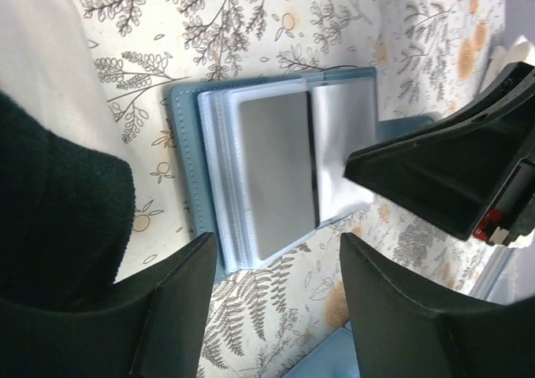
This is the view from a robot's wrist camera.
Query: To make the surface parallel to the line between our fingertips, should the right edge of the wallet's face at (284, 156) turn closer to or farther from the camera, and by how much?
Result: turn it 45° closer to the camera
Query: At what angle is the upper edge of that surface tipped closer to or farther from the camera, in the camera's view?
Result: 7° closer to the camera
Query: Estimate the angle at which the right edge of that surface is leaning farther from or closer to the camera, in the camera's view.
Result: 45° farther from the camera
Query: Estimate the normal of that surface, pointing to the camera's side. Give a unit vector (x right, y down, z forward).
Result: x=0.67, y=0.15, z=-0.73
